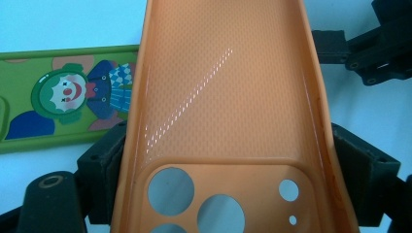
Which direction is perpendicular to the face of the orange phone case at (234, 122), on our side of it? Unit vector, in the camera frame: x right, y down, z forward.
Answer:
(0.04, -0.38, -0.93)
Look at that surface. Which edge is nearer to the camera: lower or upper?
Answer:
the lower edge
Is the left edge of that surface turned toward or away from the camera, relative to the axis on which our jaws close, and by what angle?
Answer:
toward the camera by 2°
